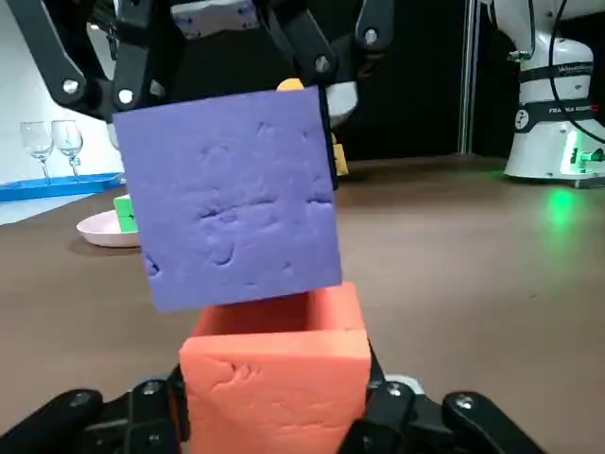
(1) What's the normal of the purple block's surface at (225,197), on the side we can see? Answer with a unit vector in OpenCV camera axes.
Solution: x=0.03, y=0.17, z=-0.98
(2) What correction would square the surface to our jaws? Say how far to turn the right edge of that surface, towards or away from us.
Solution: turn it towards us by 3°
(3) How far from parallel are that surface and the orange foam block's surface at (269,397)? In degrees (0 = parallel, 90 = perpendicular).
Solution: 5°
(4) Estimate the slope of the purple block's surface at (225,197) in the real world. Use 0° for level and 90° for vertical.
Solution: 85°
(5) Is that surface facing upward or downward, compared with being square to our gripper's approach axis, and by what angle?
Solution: downward by 3°
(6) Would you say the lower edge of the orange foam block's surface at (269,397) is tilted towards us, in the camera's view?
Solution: no
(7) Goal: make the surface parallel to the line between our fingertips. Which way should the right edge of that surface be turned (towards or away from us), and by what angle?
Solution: turn it away from us by 1°
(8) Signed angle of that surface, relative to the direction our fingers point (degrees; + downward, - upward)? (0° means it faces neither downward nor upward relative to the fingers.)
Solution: 5
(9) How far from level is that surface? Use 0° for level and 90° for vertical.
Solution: 86°
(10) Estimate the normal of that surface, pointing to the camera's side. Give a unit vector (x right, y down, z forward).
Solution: x=-0.05, y=0.19, z=-0.98
